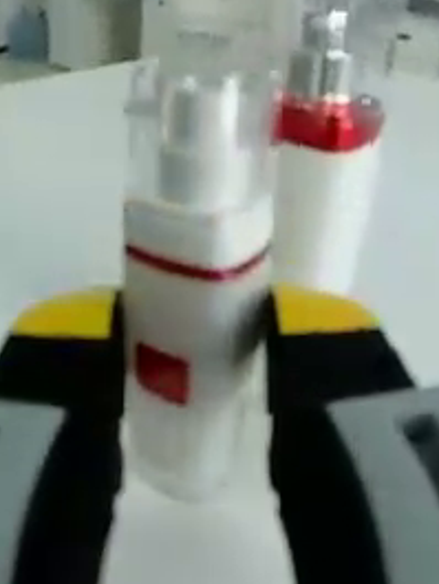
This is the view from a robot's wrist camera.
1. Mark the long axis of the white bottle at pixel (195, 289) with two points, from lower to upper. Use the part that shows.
(178, 498) and (209, 74)
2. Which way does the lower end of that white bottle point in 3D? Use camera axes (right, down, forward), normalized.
(-0.08, 0.86, 0.51)
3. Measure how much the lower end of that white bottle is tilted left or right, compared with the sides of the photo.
4 deg left
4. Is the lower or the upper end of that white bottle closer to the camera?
the upper end
